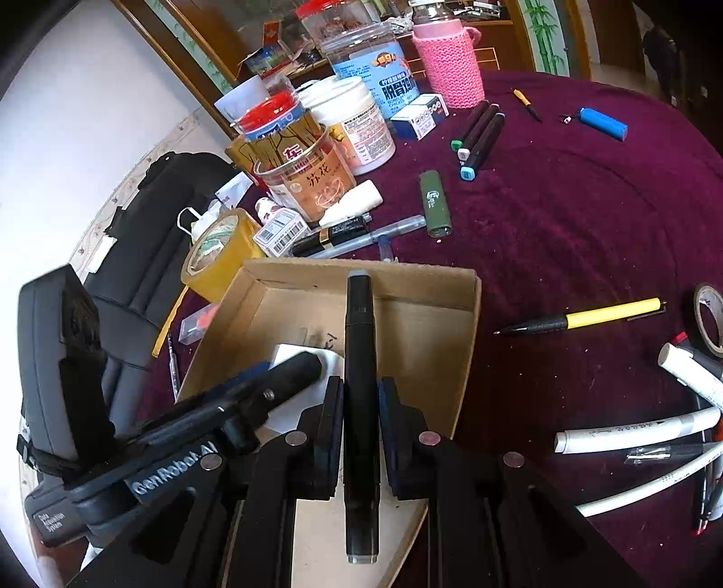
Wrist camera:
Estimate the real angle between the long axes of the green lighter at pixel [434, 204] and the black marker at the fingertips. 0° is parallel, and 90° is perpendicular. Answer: 9 deg
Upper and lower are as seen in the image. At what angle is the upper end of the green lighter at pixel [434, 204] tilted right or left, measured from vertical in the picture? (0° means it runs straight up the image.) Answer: 10 deg left
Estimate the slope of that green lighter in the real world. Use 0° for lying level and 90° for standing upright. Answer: 2 deg
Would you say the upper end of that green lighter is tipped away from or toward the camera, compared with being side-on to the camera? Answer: away from the camera
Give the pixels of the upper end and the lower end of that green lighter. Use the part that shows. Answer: [428, 170] and [440, 237]
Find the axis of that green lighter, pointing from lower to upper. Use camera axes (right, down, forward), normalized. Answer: (0.06, -0.86, 0.50)
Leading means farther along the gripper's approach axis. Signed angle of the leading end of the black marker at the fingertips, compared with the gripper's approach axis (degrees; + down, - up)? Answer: -41
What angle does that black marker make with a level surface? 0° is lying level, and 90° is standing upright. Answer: 3 deg
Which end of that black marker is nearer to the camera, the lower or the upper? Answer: the lower end
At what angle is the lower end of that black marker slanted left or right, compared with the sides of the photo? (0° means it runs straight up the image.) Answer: 0 deg
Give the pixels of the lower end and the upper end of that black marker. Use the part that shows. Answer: [362, 563] and [359, 271]
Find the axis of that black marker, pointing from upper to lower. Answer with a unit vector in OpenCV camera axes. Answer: (0.01, 0.79, -0.61)
